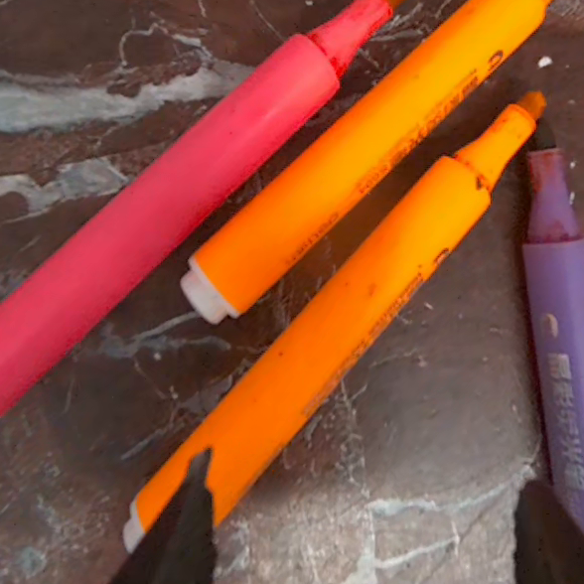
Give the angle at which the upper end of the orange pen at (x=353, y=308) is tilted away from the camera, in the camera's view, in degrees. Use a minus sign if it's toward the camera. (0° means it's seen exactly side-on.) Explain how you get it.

Ends: upper (x=538, y=92); lower (x=138, y=560)
Axis, lower to upper (right, down, forward): x=0.69, y=-0.72, z=0.01
Result: 4

